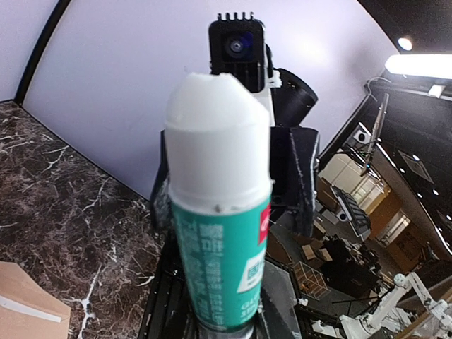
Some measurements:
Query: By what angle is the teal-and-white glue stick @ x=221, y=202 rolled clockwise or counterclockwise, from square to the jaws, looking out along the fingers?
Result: 0°
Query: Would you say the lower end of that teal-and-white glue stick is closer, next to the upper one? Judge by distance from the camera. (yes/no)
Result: no
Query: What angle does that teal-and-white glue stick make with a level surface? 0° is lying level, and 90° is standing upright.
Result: 53°
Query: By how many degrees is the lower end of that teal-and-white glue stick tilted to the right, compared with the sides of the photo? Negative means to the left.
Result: 1
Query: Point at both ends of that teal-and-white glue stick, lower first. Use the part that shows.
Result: x=223, y=331 and x=219, y=73
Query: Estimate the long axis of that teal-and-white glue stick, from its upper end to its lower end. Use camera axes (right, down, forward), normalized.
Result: (0.01, 0.95, 0.32)
